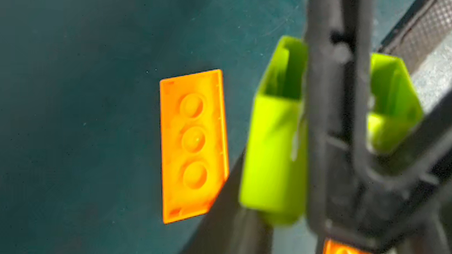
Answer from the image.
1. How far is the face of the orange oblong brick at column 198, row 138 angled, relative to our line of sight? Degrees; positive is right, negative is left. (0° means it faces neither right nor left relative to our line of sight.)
-10
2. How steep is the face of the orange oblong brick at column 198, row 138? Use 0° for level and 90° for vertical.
1°.
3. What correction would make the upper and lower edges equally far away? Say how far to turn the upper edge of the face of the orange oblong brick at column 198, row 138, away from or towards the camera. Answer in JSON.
{"turn": "away", "degrees": 7}
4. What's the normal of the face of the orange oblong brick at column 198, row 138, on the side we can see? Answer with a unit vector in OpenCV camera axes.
x=-0.11, y=0.10, z=-0.99
